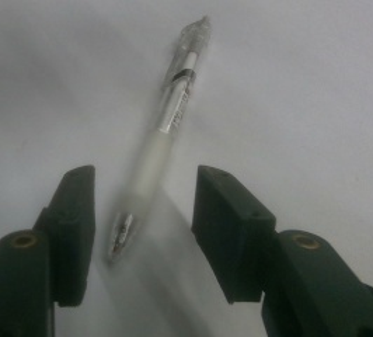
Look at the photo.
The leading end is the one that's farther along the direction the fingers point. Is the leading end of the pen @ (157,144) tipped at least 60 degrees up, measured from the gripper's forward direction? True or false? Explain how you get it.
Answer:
Ends: upper (203,16); lower (114,262)
Axis, lower to upper (right, down, forward): x=0.23, y=-0.80, z=0.55
Fingers: x=-0.22, y=-0.31, z=0.93
Result: False
